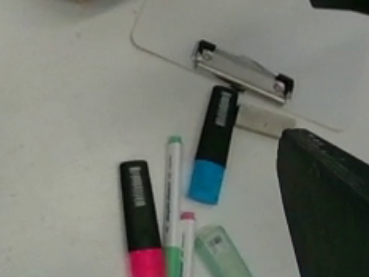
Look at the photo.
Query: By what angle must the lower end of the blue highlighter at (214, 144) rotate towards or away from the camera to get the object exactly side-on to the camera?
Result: turn it 21° away from the camera
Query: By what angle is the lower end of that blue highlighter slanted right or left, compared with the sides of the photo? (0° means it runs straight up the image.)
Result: 13° left
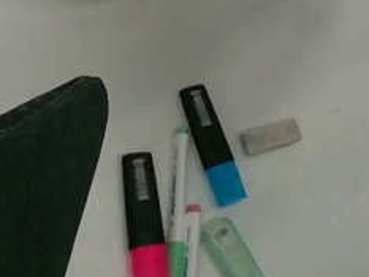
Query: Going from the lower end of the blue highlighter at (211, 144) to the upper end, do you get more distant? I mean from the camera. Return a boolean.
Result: true
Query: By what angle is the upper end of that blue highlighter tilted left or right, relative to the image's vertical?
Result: 22° left
